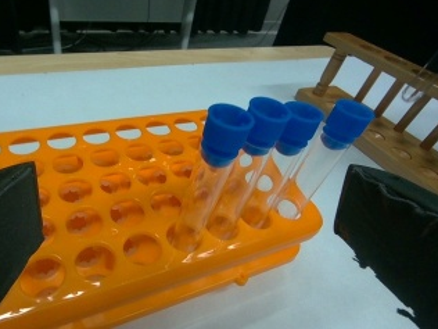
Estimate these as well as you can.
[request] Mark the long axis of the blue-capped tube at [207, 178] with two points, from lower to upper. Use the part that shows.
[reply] [180, 250] and [235, 106]
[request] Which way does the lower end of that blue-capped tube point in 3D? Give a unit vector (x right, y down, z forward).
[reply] (-0.27, 0.68, 0.68)
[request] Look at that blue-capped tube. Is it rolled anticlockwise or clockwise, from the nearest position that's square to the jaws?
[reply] clockwise
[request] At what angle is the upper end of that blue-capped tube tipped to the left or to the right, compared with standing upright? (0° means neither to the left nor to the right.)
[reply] right by 1 degree
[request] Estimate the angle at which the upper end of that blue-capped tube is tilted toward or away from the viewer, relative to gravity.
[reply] toward by 4 degrees
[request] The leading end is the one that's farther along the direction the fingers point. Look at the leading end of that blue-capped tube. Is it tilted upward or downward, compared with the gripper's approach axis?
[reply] down
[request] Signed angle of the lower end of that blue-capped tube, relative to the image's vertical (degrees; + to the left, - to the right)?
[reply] 21
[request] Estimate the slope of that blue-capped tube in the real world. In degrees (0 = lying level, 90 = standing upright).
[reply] 86 degrees
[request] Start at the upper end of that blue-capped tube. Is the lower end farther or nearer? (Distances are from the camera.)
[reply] farther
